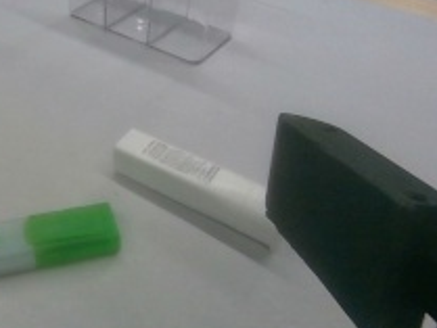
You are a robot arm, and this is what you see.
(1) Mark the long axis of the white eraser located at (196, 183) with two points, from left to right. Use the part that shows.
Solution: (117, 144) and (285, 227)
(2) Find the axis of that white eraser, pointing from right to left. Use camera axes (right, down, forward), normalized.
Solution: [-0.88, -0.40, 0.25]
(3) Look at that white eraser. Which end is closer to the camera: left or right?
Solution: The right end
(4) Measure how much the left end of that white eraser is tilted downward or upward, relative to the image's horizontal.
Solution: Upward by 26°
